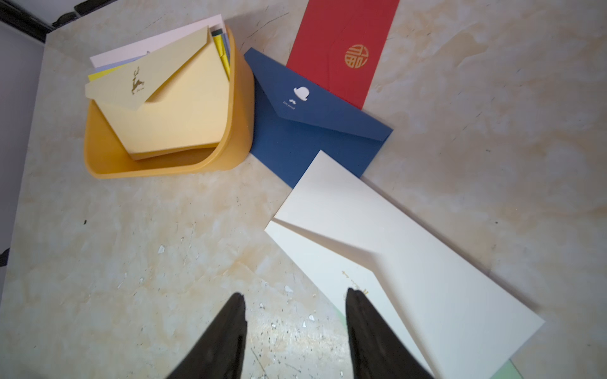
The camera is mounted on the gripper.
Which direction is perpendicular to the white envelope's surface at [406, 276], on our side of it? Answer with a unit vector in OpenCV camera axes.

[-0.29, -0.11, -0.95]

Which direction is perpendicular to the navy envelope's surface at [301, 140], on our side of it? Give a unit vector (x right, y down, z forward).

[-0.32, -0.06, -0.95]

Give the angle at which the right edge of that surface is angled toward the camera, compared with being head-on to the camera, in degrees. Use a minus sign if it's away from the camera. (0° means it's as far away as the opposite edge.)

20

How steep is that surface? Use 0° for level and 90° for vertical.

2 degrees

